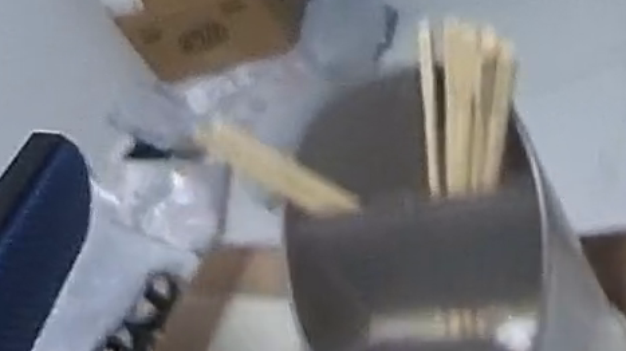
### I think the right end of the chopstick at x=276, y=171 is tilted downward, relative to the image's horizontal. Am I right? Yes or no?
yes

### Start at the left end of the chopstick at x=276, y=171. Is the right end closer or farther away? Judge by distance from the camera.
farther away

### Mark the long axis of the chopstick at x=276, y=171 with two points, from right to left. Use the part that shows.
x=354, y=215 and x=200, y=125

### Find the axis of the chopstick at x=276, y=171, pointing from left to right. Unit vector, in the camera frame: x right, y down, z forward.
[0.81, 0.48, 0.34]

